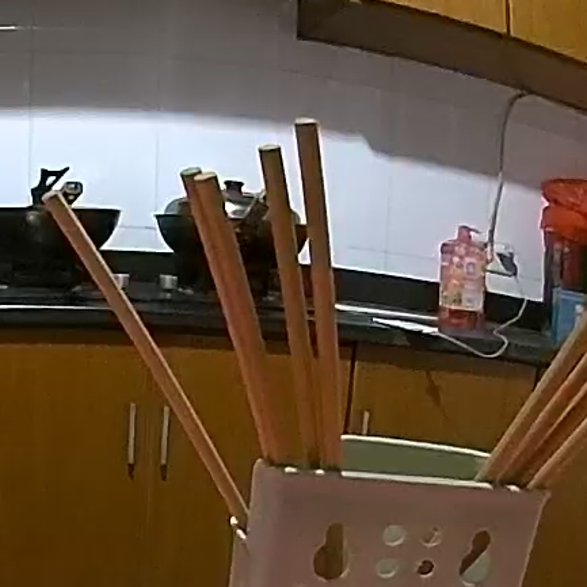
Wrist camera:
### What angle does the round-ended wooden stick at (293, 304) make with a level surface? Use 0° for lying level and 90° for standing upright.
67°

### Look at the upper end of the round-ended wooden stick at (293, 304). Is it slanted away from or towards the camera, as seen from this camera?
towards

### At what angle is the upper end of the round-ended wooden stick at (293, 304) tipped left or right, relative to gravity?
left by 11°

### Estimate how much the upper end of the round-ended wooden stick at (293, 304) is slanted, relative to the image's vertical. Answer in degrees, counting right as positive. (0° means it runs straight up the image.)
-7

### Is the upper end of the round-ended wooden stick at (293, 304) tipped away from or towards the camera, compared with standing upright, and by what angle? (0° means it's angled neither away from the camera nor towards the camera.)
towards by 21°

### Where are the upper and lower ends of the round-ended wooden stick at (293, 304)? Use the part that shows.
(269, 144) and (310, 467)

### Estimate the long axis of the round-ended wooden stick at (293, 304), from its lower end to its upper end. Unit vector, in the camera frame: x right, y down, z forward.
x=-0.10, y=-0.93, z=-0.36

